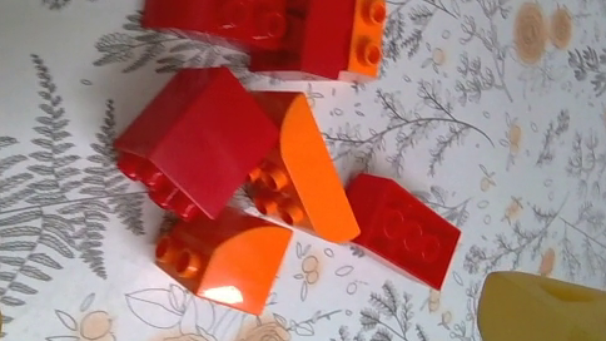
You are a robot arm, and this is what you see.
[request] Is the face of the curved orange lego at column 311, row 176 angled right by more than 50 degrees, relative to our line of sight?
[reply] nope
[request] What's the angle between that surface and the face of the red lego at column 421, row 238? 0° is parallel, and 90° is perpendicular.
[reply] 4 degrees
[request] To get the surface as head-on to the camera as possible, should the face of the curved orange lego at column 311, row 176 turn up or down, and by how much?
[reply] turn it up by 12 degrees
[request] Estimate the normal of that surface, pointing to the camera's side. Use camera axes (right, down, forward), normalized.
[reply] x=0.64, y=0.14, z=-0.75
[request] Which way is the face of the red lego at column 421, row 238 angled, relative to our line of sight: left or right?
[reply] right
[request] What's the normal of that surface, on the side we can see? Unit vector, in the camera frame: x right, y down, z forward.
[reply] x=0.61, y=0.21, z=-0.77
